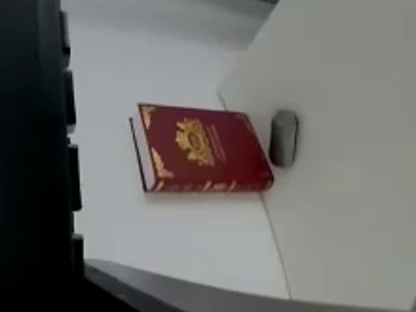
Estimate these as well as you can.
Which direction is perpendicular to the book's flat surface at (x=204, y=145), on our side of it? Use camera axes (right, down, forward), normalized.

(0.51, -0.46, -0.73)

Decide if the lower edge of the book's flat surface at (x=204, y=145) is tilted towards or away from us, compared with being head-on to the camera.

Towards us.

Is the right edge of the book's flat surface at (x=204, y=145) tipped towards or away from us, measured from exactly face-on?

Away from us.

